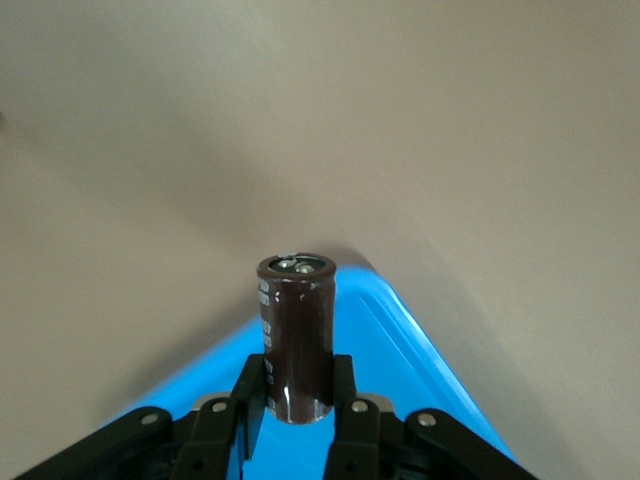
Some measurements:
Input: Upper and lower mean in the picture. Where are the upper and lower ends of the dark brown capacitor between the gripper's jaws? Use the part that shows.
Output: [293, 253] and [302, 423]
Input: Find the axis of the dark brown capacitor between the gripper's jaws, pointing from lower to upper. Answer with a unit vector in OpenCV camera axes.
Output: (-0.04, -0.98, -0.22)
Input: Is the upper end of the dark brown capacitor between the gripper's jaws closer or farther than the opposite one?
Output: closer
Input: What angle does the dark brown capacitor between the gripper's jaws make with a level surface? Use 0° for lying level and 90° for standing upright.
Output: 3 deg
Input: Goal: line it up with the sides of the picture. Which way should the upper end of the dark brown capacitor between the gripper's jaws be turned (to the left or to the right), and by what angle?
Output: turn it right by 3 deg
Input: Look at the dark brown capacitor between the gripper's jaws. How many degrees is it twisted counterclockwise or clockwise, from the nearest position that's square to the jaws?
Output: CCW by 1 deg
